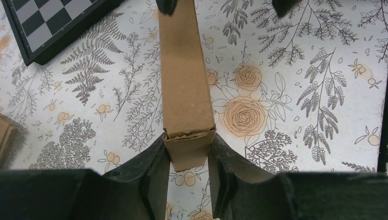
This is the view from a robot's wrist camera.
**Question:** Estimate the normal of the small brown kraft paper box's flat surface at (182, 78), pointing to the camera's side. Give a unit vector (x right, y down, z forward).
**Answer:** [-0.03, -0.42, -0.91]

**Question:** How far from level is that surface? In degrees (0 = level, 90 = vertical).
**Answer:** 14 deg

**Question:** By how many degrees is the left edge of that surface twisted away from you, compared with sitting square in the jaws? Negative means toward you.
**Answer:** 2

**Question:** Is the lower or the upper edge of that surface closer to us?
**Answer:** Lower

